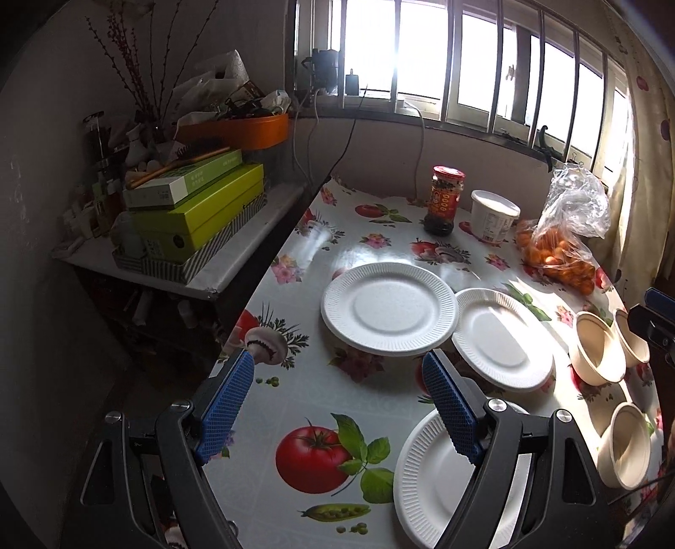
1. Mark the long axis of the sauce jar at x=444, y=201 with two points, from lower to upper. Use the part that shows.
x=436, y=235 and x=450, y=167
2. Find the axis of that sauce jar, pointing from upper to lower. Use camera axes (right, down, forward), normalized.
[-0.03, 0.79, 0.61]
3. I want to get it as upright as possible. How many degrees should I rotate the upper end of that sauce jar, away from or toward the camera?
turn it toward the camera by 1 deg
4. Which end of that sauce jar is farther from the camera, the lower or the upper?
the lower end
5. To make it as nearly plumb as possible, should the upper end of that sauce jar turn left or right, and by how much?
0 deg
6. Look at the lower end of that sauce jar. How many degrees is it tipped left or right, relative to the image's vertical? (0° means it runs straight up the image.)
left by 12 deg
